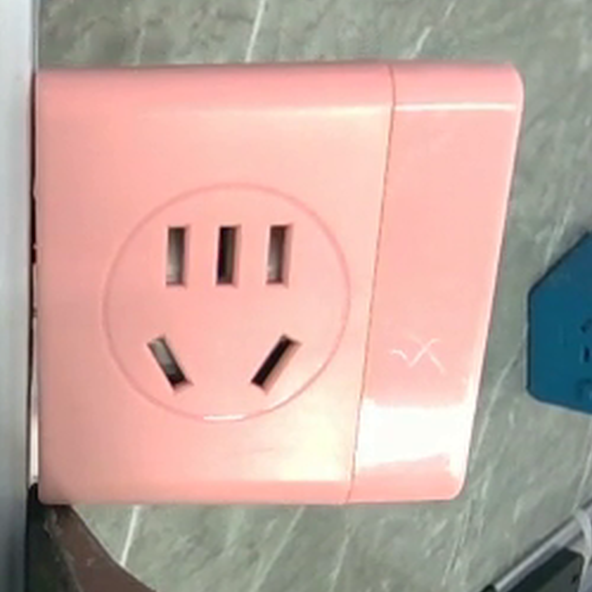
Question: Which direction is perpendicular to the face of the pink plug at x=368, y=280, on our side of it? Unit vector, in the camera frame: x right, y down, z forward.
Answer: (0.27, 0.21, -0.94)

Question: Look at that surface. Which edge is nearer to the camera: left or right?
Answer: Left

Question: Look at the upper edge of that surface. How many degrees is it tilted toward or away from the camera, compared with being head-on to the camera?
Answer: 12 degrees toward

